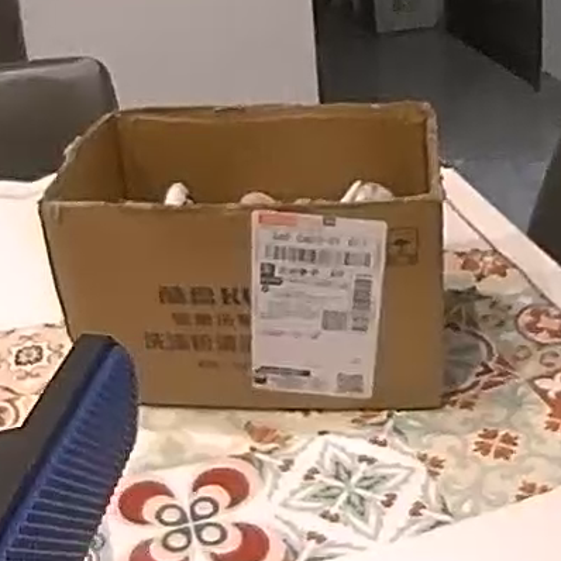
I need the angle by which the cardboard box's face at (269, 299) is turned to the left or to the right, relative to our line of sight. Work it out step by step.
Normal (right, down, forward): x=-0.13, y=0.55, z=-0.82
Result: 10 degrees to the left
